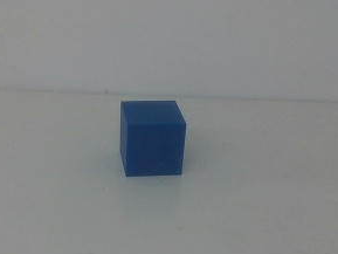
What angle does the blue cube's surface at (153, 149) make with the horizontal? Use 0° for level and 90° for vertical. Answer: 82°.
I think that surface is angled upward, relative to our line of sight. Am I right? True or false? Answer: False.
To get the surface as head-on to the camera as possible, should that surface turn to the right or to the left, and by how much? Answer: Turn it left by 8°.
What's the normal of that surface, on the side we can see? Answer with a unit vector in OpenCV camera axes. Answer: (0.14, 0.55, -0.82)
